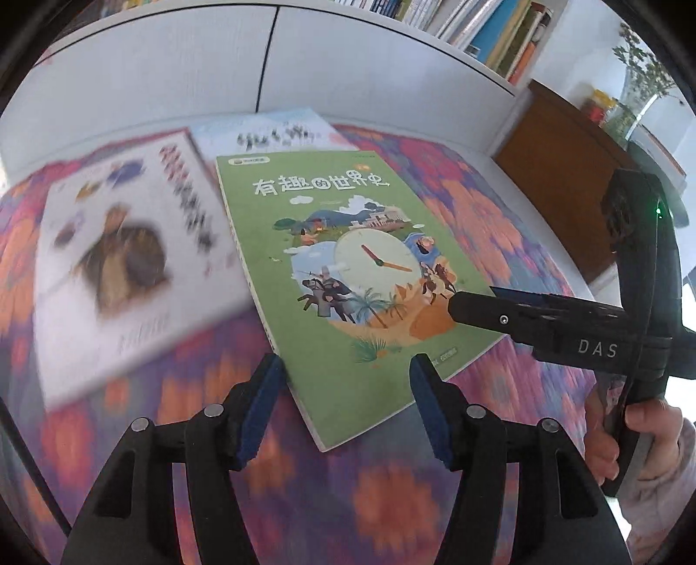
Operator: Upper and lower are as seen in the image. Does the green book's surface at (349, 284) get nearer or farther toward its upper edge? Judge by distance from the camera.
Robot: Farther
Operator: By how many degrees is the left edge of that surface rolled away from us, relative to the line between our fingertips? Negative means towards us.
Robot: -14
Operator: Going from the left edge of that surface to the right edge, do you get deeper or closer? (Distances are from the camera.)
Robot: Deeper
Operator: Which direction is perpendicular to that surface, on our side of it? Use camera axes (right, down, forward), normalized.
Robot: [0.26, -0.54, -0.80]
